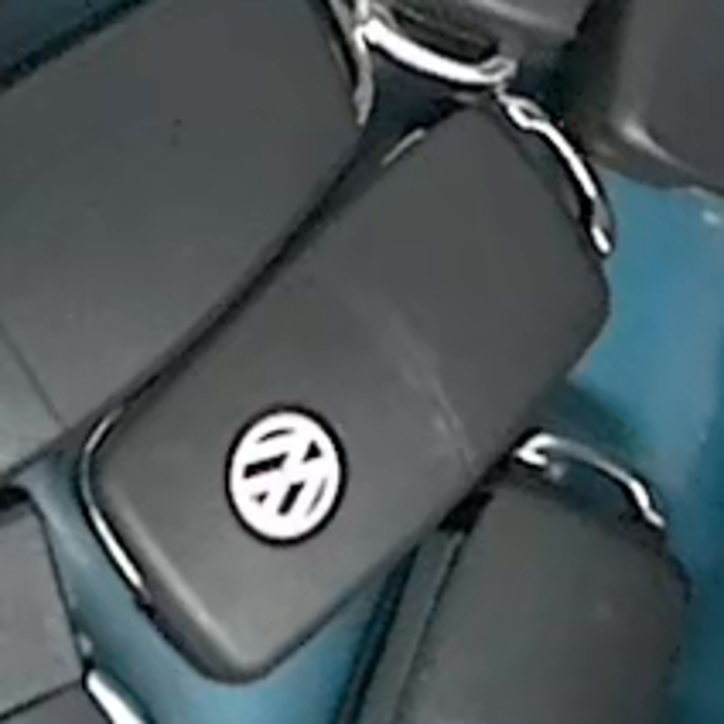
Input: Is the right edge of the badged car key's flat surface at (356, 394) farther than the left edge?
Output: yes
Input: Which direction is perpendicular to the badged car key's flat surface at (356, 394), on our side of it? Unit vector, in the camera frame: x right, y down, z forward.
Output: x=0.48, y=0.08, z=-0.87
